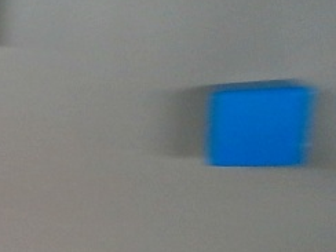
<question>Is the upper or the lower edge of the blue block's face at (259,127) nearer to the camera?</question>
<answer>The upper edge</answer>
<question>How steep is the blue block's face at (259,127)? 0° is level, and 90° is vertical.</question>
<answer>1°</answer>
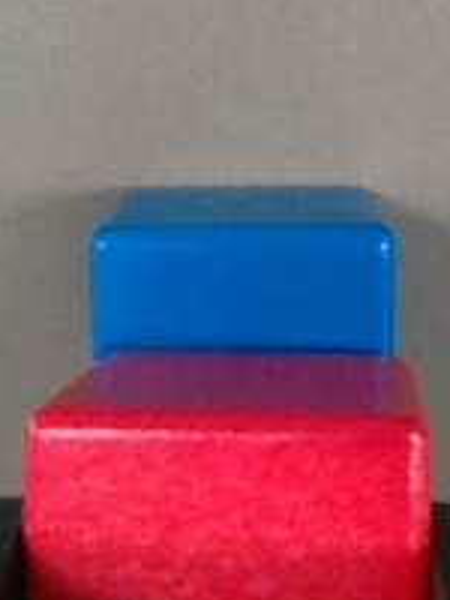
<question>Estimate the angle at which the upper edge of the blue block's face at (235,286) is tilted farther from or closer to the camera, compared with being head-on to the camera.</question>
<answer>Closer to the camera by 8°</answer>
